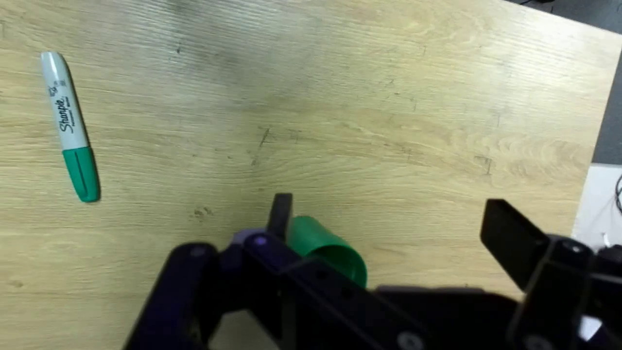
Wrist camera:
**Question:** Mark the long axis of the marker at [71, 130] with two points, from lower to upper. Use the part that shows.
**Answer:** [90, 202] and [51, 51]

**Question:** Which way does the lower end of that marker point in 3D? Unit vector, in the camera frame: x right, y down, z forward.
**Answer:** [0.10, 0.97, 0.24]

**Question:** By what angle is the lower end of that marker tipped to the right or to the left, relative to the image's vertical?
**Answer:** 15 degrees right

